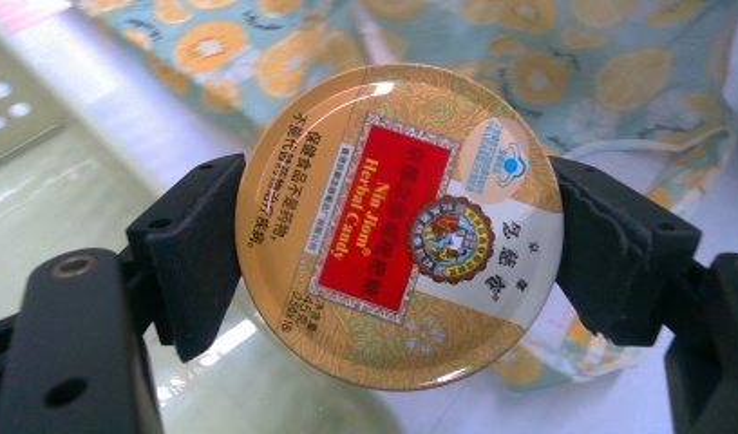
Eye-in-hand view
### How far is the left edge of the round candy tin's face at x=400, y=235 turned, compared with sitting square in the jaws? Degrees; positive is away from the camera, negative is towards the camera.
1

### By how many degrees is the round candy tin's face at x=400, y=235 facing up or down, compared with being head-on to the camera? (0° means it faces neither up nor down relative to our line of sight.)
1 degree up.

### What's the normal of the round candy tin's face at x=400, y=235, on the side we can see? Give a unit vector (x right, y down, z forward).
[0.00, -0.06, -1.00]

